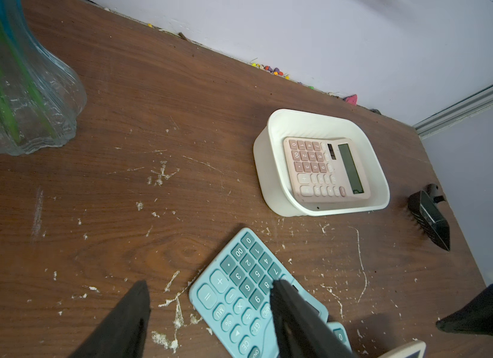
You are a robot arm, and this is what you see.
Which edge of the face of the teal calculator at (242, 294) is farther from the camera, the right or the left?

right

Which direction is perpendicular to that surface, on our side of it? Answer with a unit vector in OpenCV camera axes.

[0.42, -0.46, -0.78]

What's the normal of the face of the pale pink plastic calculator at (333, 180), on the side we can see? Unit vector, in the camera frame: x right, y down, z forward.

[0.37, -0.31, -0.87]

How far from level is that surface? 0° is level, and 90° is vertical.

10 degrees

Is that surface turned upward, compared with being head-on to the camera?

yep

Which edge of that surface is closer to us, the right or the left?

left

